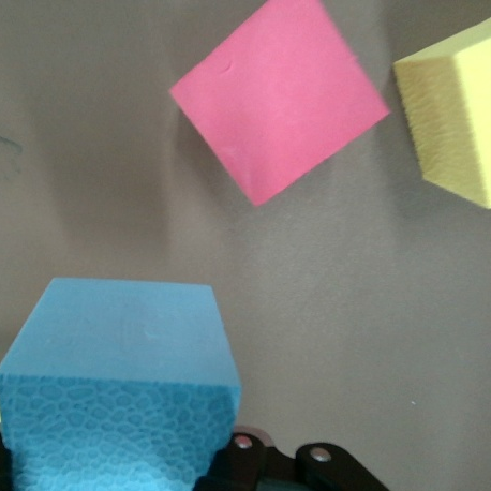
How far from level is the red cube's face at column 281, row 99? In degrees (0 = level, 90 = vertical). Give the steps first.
Normal (right, down, forward): (0.04, 0.34, -0.94)
Up: (0.04, 0.34, -0.94)
Result: 0 deg.
